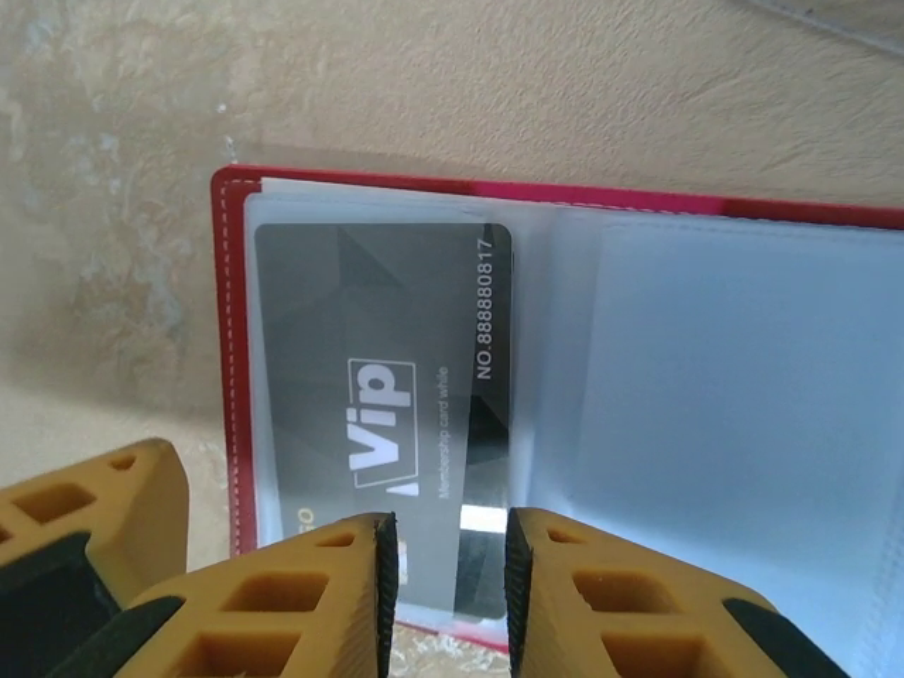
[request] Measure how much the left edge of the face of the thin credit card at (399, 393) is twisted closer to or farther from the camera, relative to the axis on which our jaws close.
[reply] 15 degrees farther
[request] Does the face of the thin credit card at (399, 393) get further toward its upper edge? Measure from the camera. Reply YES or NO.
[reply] NO
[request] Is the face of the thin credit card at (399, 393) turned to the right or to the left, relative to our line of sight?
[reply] left
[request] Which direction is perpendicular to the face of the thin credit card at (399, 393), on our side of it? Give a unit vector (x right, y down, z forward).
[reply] (-0.27, 0.26, -0.93)
